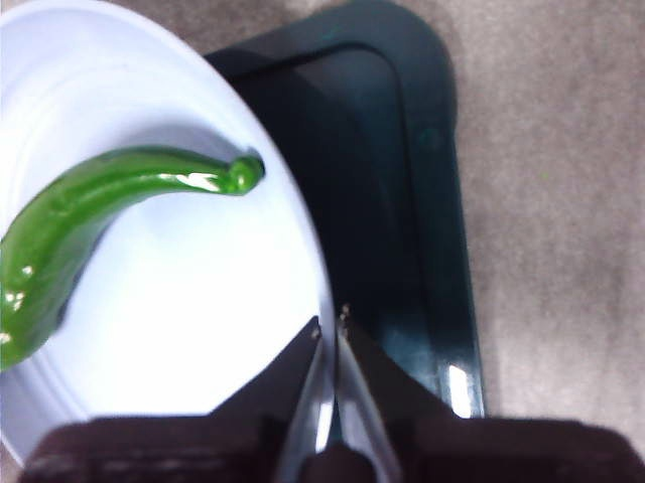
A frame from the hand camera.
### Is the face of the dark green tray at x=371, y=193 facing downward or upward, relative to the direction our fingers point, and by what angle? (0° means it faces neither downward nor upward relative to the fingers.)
10° upward

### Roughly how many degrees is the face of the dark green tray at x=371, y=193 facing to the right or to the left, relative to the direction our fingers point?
28° to the left

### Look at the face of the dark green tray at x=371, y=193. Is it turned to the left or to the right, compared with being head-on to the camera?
To the left

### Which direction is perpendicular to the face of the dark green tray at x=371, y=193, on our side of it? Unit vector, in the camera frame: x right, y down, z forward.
x=-0.48, y=0.17, z=-0.86

